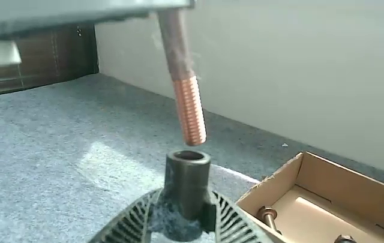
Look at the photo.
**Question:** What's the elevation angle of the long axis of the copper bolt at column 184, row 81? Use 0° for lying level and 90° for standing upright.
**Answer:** 73 degrees

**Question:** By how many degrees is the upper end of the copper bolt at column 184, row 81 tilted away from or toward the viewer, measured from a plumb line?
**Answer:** away by 9 degrees

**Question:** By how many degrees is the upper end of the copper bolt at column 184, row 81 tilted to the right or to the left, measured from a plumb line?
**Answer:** left by 15 degrees

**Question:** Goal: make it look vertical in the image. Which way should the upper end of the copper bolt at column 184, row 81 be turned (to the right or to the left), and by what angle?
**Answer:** turn it right by 12 degrees

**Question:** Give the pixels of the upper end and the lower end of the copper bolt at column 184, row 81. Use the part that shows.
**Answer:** column 168, row 9 and column 197, row 145

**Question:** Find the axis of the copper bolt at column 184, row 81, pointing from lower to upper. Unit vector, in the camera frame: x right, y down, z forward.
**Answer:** [-0.21, -0.94, -0.27]

